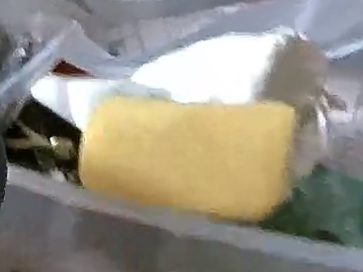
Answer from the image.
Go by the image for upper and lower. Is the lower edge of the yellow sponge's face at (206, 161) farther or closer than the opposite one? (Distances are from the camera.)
farther
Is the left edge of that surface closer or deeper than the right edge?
deeper
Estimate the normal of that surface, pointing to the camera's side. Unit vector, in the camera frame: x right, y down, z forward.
x=-0.26, y=0.21, z=-0.94
